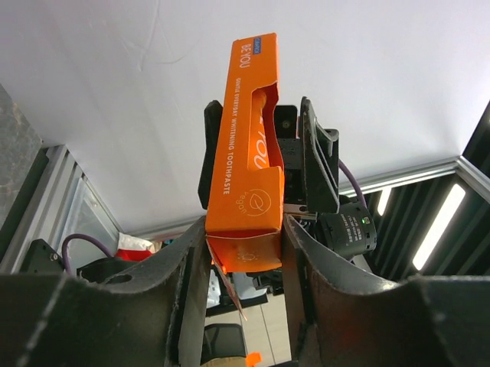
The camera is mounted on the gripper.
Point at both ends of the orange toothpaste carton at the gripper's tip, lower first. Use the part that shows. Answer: (240, 271) and (253, 32)
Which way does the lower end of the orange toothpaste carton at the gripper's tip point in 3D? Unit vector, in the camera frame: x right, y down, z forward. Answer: (-0.05, 0.80, -0.60)
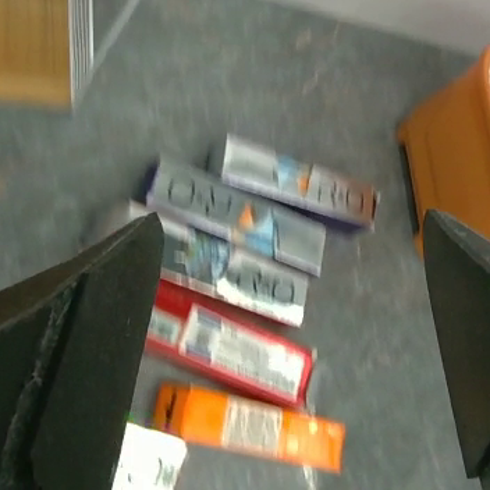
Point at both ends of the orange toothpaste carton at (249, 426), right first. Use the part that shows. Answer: (343, 449) and (155, 404)
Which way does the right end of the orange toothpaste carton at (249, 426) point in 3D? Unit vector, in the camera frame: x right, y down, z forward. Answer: (0.86, 0.34, 0.37)
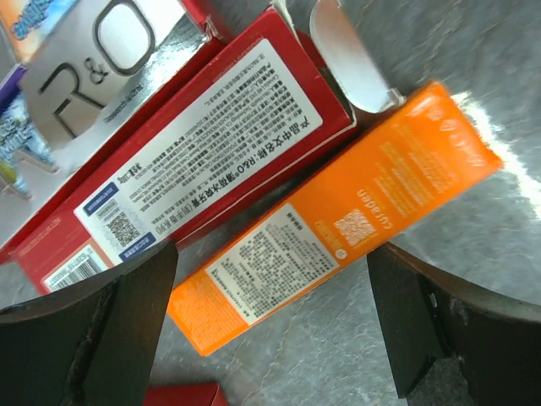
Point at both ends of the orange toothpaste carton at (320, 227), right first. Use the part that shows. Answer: (469, 117) and (179, 330)
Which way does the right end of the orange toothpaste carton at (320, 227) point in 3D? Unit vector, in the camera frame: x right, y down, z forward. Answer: (0.73, -0.60, -0.33)
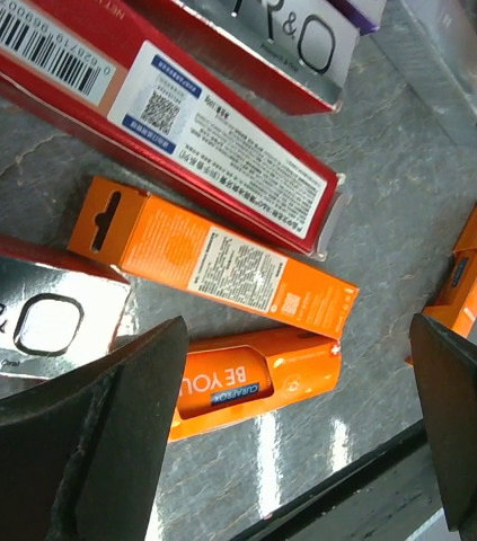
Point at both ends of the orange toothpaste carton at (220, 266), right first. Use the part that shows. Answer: (348, 316) and (80, 211)
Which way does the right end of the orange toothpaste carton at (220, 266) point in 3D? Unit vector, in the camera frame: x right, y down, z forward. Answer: (0.77, 0.31, 0.56)
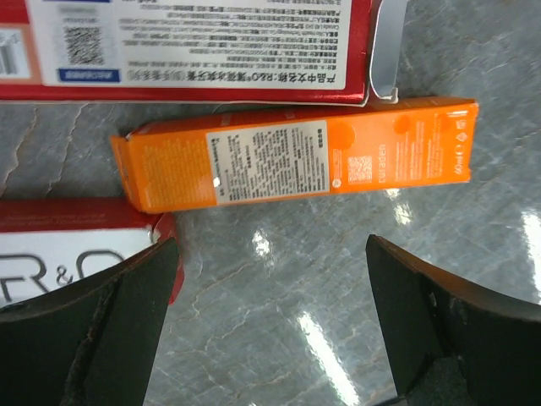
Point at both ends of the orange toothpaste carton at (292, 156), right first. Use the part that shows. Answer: (478, 138) and (117, 173)
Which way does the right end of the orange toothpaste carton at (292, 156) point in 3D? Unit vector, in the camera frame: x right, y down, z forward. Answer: (0.99, -0.10, -0.01)
